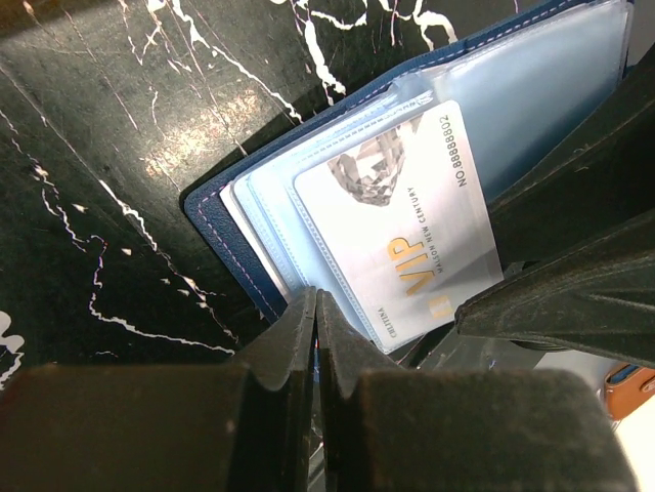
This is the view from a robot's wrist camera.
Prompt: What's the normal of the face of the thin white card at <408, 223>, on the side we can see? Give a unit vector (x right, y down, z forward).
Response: x=0.17, y=0.52, z=-0.83

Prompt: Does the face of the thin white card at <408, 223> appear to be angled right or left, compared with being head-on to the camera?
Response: Right

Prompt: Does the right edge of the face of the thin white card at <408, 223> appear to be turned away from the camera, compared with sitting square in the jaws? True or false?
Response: True

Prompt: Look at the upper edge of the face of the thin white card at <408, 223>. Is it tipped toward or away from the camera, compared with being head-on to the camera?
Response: Toward the camera

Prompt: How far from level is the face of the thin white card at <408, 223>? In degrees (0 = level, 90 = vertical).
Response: 27 degrees

